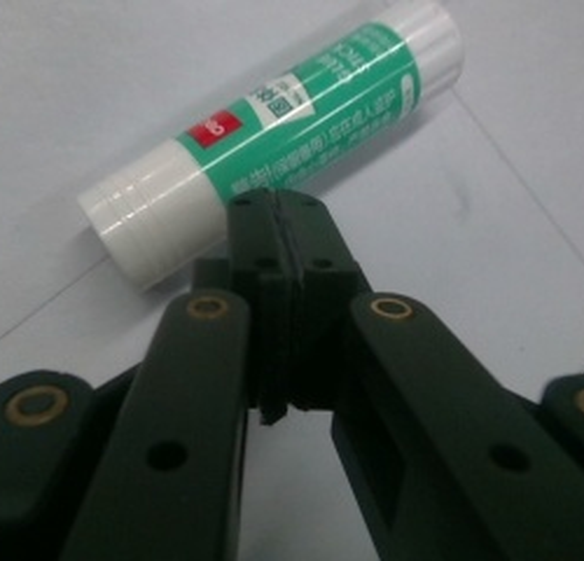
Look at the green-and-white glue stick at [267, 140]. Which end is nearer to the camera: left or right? the left end
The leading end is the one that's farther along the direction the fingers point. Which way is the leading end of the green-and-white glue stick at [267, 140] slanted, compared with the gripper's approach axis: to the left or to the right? to the right
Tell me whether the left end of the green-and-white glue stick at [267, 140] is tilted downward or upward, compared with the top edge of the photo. downward
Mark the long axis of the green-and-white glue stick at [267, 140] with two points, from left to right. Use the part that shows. [103, 240] and [455, 25]
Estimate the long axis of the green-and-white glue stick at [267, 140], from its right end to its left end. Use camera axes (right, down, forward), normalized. (-0.80, 0.54, -0.24)
